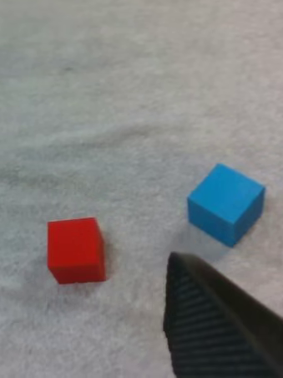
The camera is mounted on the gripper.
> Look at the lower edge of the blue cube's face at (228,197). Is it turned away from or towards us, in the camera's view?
Towards.
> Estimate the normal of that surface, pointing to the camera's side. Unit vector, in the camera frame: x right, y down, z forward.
x=-0.11, y=-0.51, z=-0.85
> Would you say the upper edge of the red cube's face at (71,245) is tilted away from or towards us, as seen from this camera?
Away.
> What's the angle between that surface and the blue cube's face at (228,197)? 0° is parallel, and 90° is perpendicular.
0 deg.
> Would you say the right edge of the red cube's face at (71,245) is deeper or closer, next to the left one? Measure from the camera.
Closer.
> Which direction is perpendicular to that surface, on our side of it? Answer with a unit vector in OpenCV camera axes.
x=-0.11, y=-0.51, z=-0.85
